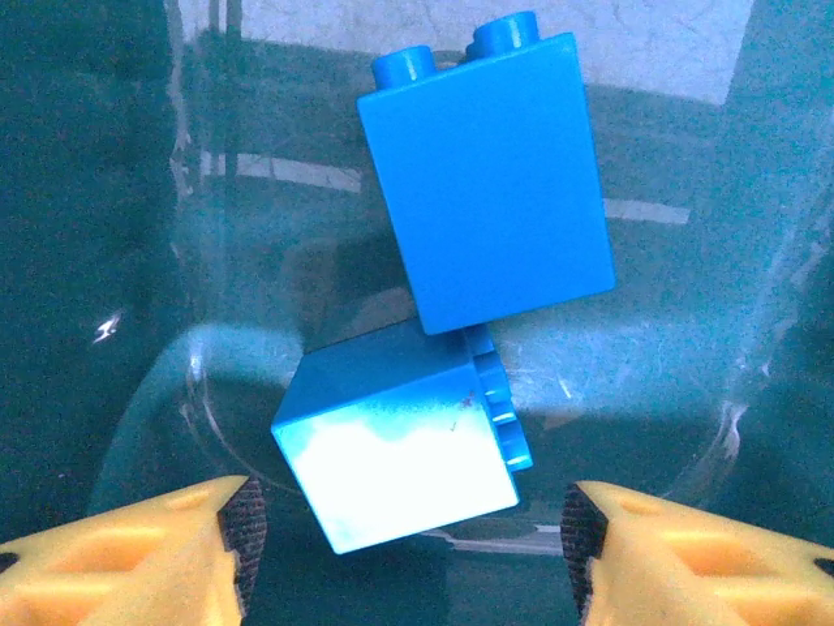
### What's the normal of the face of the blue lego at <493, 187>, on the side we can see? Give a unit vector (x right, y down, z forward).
x=0.00, y=0.32, z=-0.95

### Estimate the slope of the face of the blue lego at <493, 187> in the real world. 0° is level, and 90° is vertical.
1°

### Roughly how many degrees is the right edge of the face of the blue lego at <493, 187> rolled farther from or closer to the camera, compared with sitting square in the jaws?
0°

